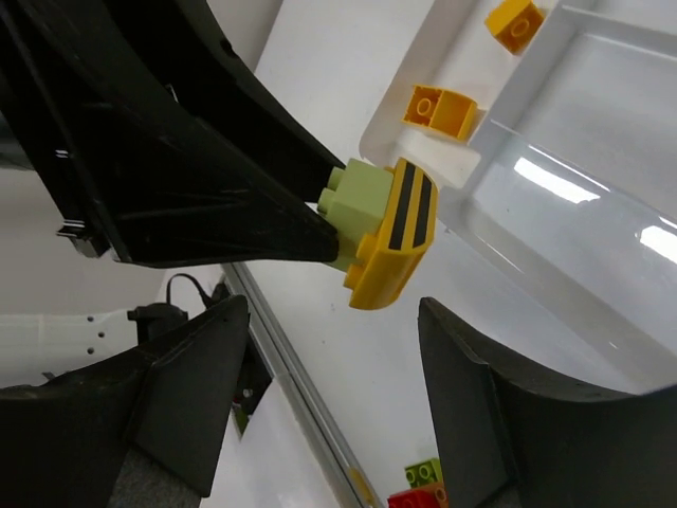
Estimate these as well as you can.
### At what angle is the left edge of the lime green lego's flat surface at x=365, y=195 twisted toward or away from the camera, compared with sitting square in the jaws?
toward the camera by 14 deg

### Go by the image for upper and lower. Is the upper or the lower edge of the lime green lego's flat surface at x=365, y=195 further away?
the upper edge

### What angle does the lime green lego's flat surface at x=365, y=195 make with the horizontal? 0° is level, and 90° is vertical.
69 deg

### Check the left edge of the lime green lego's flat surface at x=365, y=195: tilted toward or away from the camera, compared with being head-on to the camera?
toward the camera

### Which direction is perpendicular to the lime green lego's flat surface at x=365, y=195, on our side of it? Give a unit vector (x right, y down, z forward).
x=0.22, y=-0.68, z=-0.70

